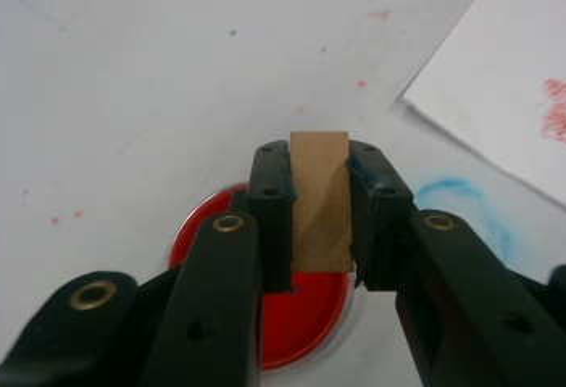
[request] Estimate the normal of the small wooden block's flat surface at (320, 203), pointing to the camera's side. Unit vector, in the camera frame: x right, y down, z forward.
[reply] (-0.04, 0.00, -1.00)
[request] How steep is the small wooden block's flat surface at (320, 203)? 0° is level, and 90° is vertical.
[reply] 15°
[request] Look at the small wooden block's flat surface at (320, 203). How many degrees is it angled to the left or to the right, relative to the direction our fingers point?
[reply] 0°
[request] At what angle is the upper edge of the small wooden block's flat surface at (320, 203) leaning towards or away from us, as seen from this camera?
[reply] towards us by 2°
